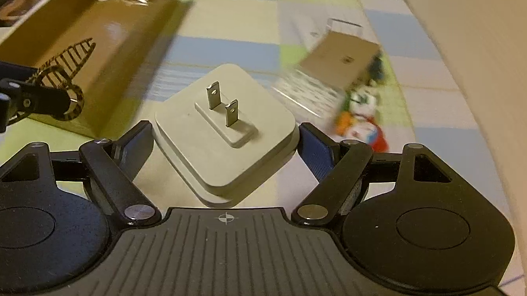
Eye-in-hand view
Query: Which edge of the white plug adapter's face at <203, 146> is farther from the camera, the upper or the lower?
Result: Upper
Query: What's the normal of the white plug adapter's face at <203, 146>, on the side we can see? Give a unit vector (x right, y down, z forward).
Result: (0.05, -0.43, -0.90)
